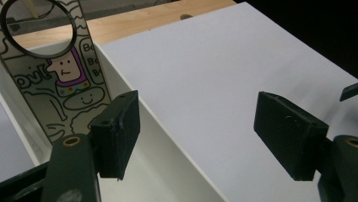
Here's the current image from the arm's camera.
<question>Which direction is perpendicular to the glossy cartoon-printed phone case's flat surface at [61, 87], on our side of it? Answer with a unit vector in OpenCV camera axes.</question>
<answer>[0.60, 0.34, -0.73]</answer>
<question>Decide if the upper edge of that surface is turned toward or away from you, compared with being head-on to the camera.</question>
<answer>toward me</answer>
